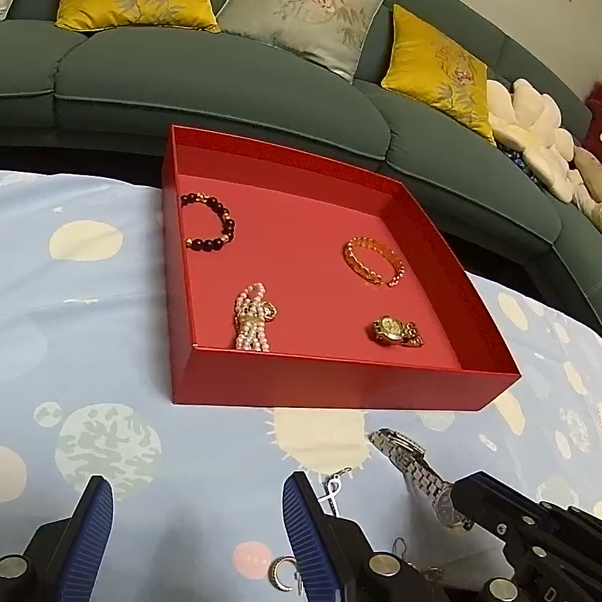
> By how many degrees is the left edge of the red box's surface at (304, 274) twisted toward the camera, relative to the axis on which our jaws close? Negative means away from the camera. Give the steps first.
Normal (right, down, forward): (0.40, -0.67, -0.63)
Line between the fingertips: (0.97, 0.03, 0.25)
Result: 12
